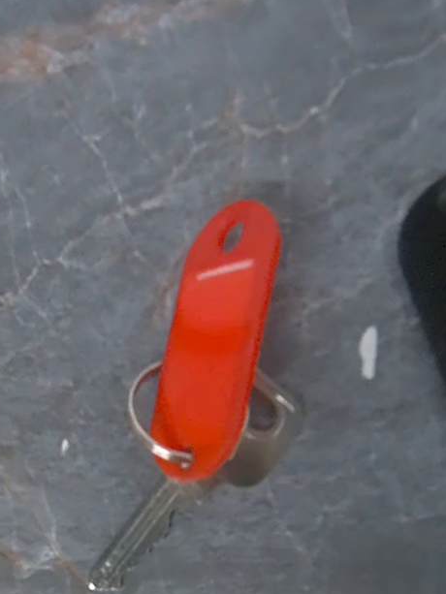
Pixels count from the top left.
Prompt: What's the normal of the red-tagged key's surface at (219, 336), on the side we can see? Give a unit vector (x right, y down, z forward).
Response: (-0.59, -0.43, -0.69)

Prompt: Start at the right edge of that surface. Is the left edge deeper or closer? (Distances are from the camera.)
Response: deeper

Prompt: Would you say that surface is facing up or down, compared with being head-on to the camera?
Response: up

